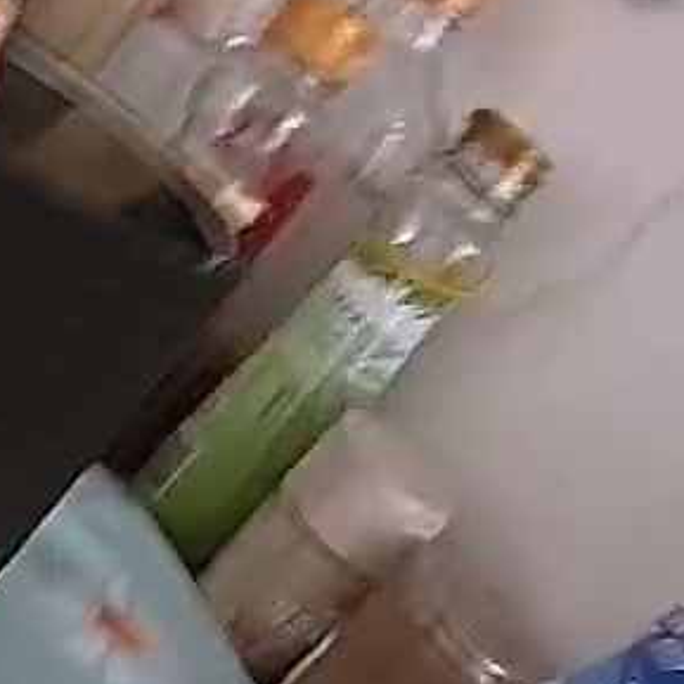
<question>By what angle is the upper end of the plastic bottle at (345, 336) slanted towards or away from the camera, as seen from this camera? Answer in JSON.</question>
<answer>{"direction": "towards", "degrees": 7}</answer>
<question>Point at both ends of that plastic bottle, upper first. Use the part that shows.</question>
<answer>(523, 133) and (162, 537)</answer>
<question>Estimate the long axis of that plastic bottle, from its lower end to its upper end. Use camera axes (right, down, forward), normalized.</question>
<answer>(0.67, -0.73, -0.13)</answer>
